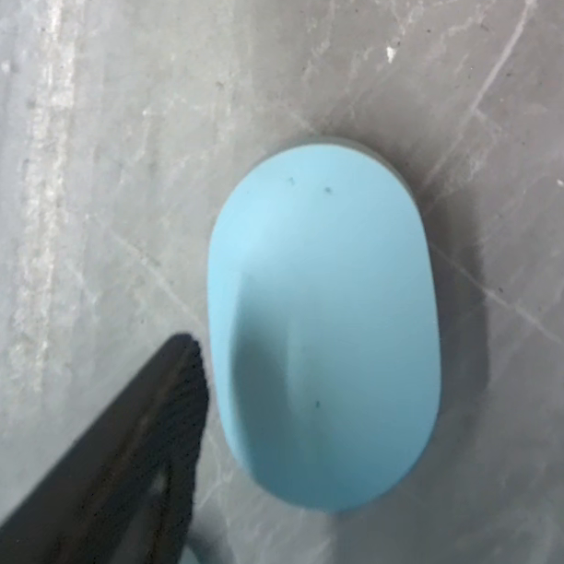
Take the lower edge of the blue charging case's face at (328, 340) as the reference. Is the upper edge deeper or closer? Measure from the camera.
Closer.

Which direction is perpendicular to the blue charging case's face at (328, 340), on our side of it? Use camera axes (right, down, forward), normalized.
[-0.06, 0.32, -0.94]

